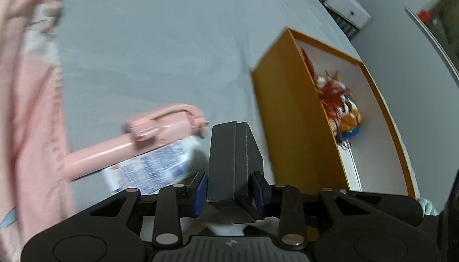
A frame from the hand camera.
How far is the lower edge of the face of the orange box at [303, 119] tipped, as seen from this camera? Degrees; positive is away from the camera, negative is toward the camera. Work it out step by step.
Normal (right, down, forward): [-0.90, -0.04, -0.44]
Result: -6
